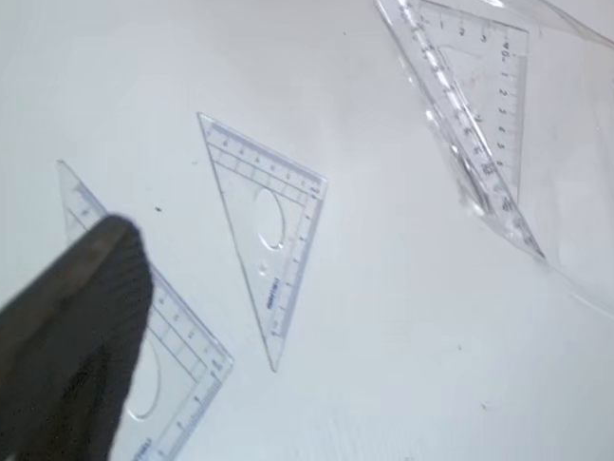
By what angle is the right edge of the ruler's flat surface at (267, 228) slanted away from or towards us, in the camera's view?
away by 30°
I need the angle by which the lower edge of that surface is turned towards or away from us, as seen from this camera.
towards by 2°
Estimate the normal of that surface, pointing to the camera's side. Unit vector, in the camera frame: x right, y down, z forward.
[0.55, -0.04, -0.84]
